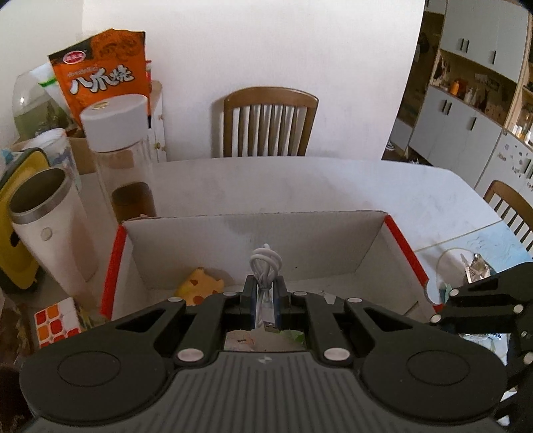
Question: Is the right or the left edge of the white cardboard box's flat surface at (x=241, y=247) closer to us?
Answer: the left edge

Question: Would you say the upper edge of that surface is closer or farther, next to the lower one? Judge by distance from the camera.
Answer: closer

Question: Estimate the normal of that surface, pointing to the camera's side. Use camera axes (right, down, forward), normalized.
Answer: (0.21, 0.62, -0.76)

